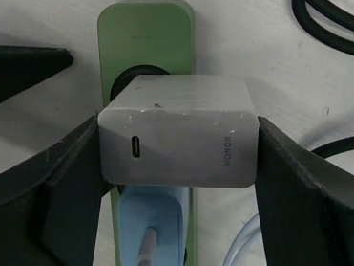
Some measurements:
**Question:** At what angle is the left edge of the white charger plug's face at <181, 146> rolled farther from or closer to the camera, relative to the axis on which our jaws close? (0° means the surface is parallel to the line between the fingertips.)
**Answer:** Farther from the camera by 5°.

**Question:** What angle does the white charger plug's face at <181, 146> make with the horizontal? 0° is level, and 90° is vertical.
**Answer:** 3°.

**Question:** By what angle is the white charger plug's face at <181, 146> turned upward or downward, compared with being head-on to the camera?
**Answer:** Downward by 22°.

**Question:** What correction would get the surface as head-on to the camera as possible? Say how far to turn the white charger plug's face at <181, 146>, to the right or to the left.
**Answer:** Turn it to the right by 6°.

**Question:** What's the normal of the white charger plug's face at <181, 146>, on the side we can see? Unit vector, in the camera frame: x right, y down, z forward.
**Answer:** x=-0.11, y=0.33, z=-0.94

